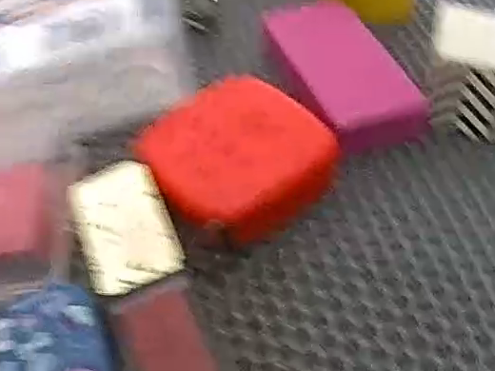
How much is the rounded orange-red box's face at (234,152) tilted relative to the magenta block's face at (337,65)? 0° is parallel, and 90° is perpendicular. 2 deg.
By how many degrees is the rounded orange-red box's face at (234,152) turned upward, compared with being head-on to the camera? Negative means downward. 39
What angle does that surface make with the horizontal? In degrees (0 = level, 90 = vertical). 4 deg.
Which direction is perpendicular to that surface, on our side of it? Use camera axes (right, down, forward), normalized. [-0.08, -0.59, -0.81]
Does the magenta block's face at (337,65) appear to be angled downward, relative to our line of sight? No.
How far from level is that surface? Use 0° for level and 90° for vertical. 2 deg.
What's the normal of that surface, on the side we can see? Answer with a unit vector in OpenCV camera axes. [-0.10, -0.62, -0.78]
